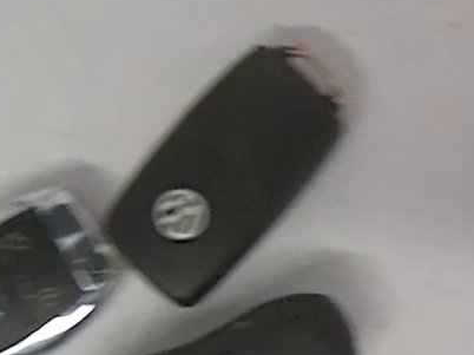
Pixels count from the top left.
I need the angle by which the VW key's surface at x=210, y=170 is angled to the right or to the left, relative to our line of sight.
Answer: to the left by 11°
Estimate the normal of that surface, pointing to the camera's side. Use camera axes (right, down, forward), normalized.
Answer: x=-0.16, y=-0.18, z=-0.97
